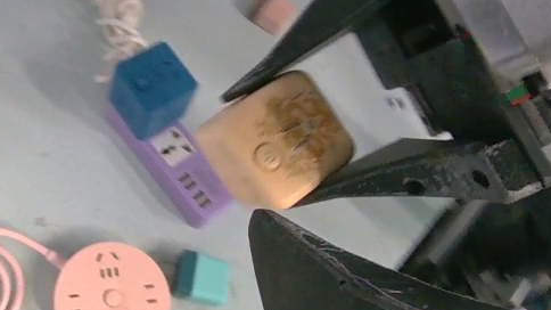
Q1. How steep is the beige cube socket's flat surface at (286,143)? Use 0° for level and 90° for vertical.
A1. 23 degrees.

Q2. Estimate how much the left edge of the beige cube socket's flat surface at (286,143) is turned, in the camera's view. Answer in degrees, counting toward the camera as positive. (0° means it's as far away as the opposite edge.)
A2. 23

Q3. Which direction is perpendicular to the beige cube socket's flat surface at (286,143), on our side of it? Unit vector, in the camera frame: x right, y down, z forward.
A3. x=0.37, y=-0.07, z=-0.92

